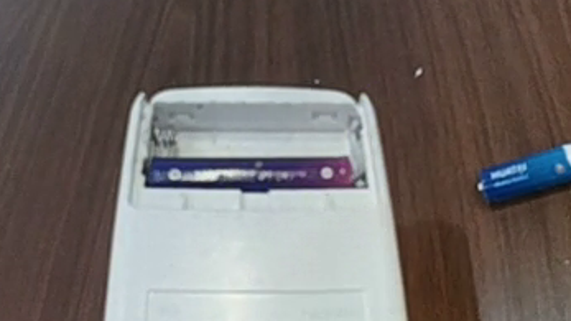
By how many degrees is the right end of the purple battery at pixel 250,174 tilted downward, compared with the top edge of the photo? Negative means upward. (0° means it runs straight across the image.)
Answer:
1
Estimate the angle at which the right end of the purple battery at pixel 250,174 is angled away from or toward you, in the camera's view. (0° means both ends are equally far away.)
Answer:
2 deg away.
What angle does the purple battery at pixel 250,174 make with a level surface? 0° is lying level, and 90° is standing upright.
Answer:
32 deg.
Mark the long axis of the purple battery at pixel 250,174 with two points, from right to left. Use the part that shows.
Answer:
354,175 and 147,172
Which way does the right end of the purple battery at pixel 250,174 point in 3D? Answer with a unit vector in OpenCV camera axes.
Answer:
(1.00, 0.01, 0.09)
